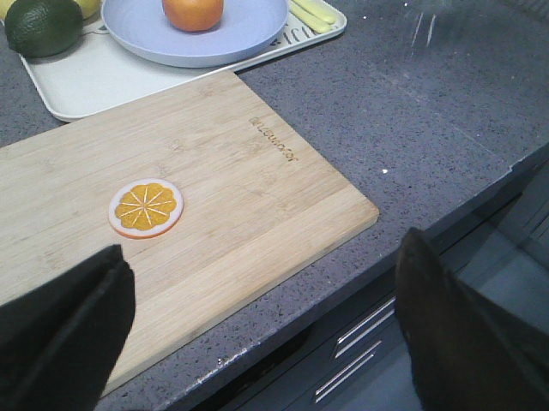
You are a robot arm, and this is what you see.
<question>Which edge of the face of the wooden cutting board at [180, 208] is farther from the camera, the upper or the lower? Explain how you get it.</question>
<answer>Normal (right, down, forward): x=0.05, y=-0.61, z=-0.79
Result: upper</answer>
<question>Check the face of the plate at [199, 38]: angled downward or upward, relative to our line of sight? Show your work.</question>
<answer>Normal (right, down, forward): x=0.03, y=-0.61, z=-0.79
Result: up</answer>
